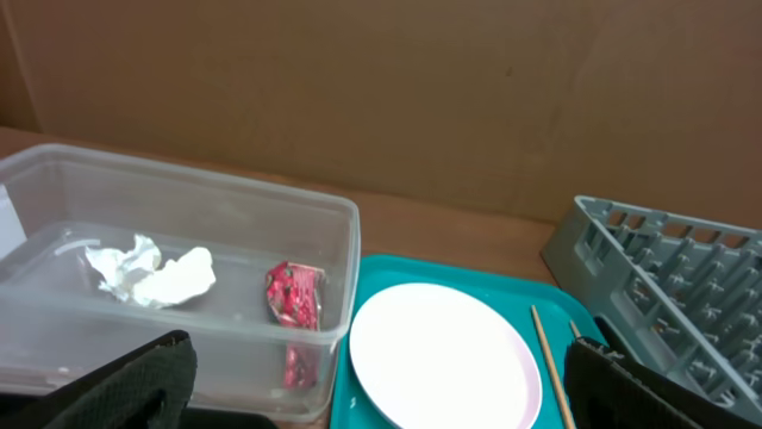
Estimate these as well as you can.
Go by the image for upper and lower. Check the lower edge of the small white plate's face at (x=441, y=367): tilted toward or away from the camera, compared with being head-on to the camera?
toward
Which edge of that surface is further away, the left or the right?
right
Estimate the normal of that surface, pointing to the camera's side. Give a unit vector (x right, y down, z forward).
x=0.22, y=-0.81, z=-0.54
